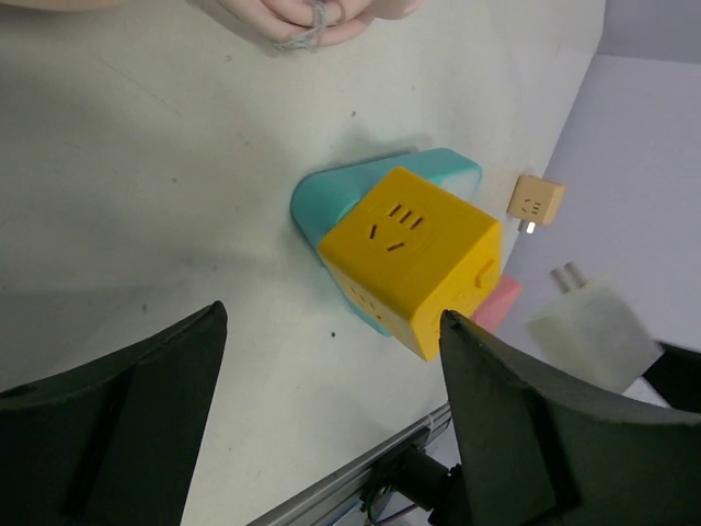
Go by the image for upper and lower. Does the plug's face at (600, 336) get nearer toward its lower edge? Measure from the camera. yes
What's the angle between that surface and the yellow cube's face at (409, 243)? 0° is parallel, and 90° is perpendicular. 31 degrees
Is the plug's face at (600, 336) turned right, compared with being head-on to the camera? yes
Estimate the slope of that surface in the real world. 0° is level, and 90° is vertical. 58 degrees
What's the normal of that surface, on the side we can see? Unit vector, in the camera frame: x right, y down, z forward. (0.24, -0.28, -0.93)
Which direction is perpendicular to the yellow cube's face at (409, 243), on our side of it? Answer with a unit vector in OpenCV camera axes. (-0.24, -0.48, -0.84)
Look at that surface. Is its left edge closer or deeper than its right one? deeper
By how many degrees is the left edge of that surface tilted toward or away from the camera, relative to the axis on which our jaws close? away from the camera by 14 degrees
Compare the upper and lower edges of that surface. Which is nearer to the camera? the lower edge
